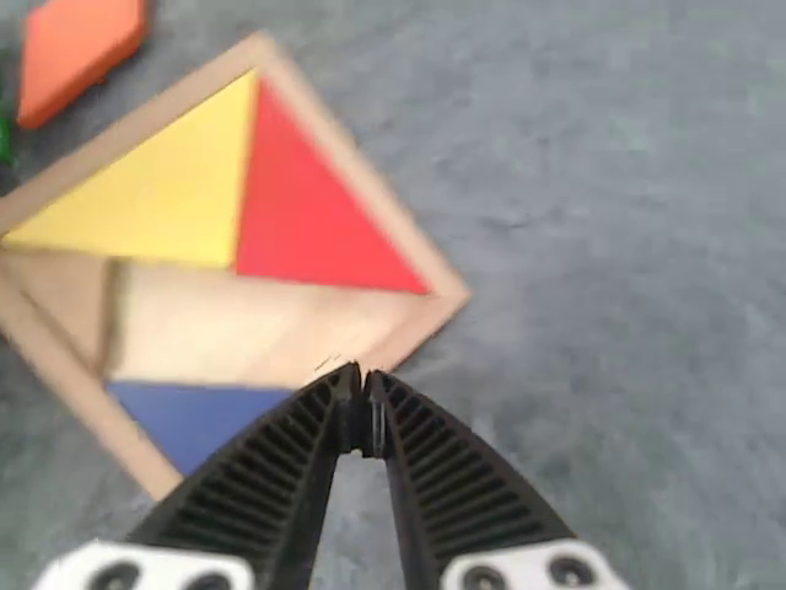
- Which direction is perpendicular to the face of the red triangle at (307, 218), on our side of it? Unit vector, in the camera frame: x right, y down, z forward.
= (0.21, -0.11, -0.97)
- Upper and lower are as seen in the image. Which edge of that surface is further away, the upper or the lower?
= The upper edge.
